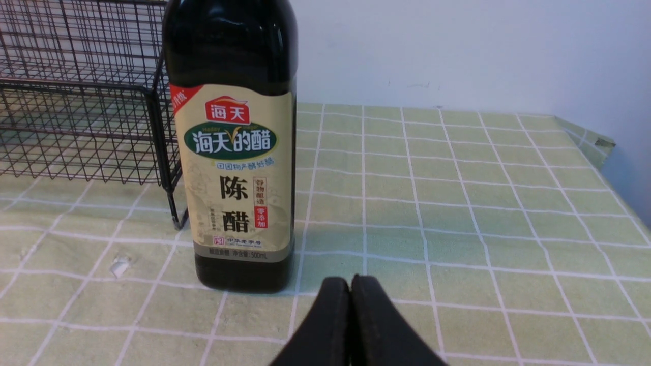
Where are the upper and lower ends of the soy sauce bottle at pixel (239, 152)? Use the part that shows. (225, 0) and (252, 294)
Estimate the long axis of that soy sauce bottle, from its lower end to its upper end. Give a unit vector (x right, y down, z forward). x=0.03, y=-0.81, z=-0.58
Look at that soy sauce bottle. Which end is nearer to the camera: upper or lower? the upper end
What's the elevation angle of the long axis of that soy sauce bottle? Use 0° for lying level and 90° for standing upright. 88°
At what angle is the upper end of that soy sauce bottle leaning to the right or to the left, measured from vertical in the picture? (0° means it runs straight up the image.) 5° to the left
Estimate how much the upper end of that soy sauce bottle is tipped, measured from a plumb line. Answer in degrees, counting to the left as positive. 1
